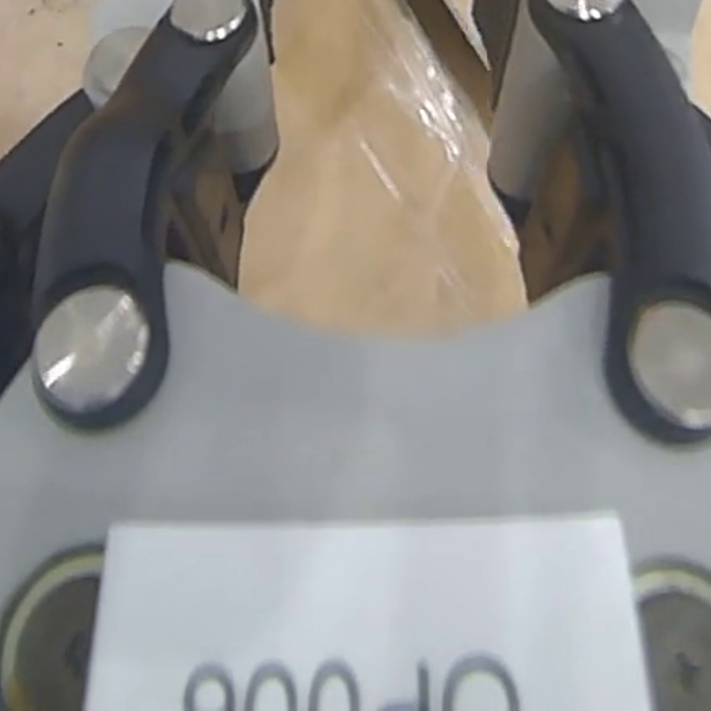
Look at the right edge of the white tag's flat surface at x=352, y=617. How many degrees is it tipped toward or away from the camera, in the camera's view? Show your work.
Normal (right, down, forward): x=-0.06, y=-0.27, z=-0.96
Result: toward the camera by 3°

